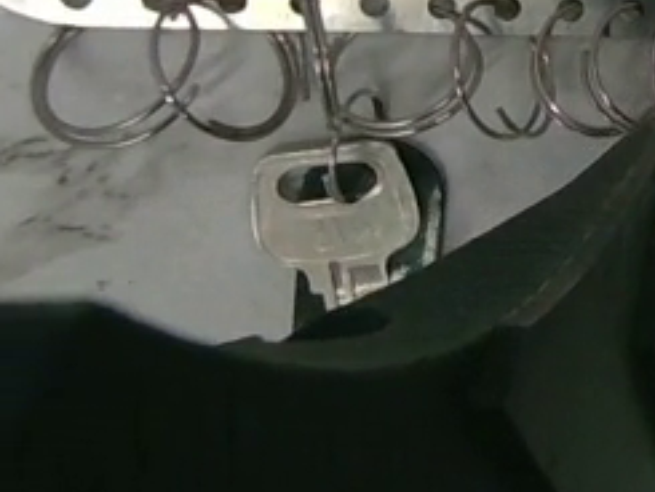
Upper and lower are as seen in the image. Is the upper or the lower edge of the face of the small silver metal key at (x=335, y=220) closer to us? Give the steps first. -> Normal (right, down, forward): x=-0.18, y=0.43, z=-0.89
Result: Upper
